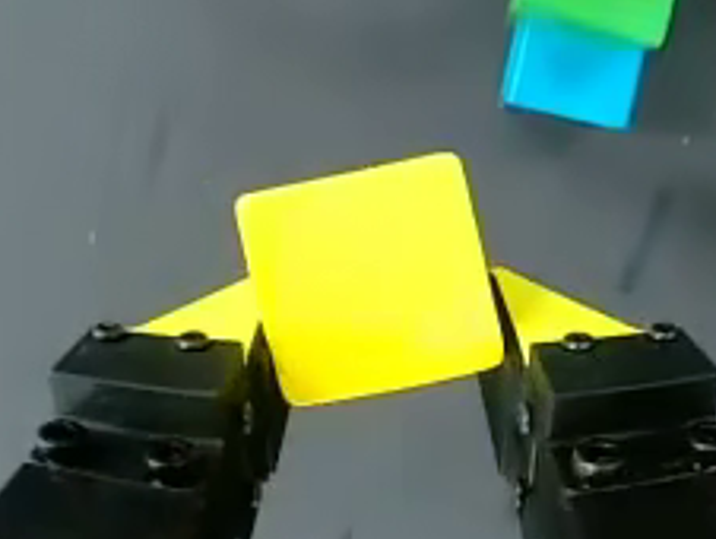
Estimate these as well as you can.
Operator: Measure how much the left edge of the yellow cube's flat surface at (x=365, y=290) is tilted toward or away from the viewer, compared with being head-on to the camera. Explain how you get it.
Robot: Normal (right, down, forward): x=-0.10, y=0.10, z=-0.99
Result: Away from the viewer by 5°.
